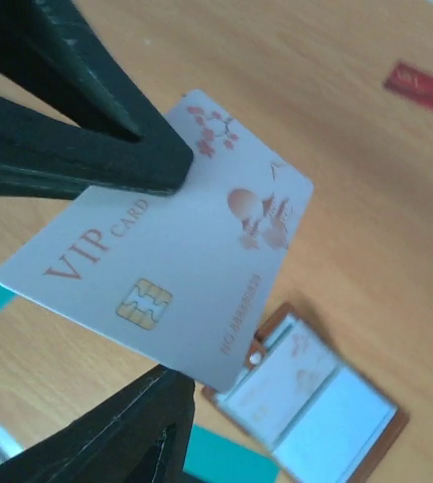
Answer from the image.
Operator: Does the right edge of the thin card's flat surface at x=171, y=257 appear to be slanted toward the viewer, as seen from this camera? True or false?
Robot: false
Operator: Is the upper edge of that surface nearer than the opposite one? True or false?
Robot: false
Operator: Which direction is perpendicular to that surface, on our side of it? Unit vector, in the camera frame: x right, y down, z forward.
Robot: (0.39, -0.39, -0.84)
